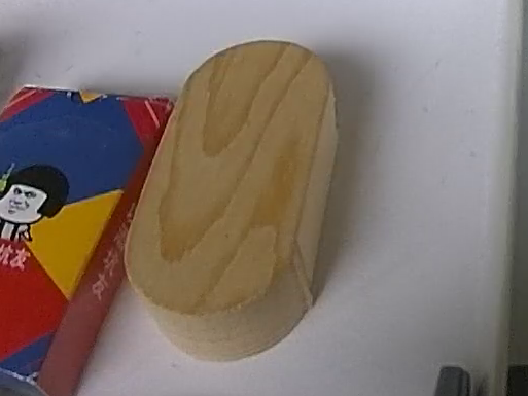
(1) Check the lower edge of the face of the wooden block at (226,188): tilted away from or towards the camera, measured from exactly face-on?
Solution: towards
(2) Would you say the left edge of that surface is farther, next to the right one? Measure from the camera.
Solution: yep
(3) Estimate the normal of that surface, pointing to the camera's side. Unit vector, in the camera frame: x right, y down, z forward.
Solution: [-0.20, -0.62, -0.76]
